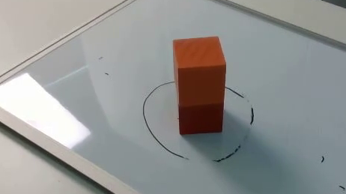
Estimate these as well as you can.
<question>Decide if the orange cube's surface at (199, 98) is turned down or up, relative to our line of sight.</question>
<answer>down</answer>
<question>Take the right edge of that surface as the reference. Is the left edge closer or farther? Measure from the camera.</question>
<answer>closer</answer>
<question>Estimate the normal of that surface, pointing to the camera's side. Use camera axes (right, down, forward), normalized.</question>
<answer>(0.07, 0.69, -0.72)</answer>
